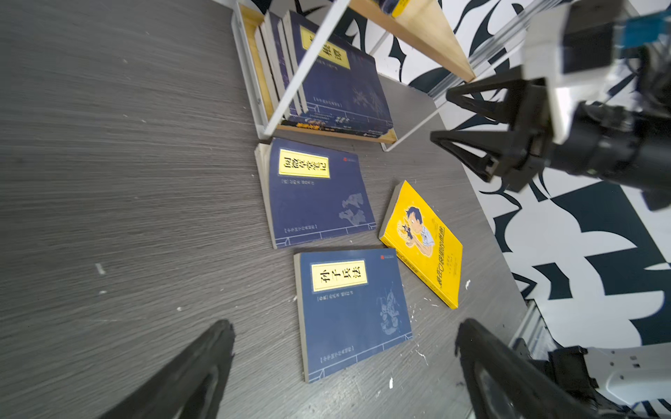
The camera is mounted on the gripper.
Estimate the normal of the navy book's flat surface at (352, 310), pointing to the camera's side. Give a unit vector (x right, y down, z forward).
x=0.58, y=-0.32, z=-0.74
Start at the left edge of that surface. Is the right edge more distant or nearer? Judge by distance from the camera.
more distant
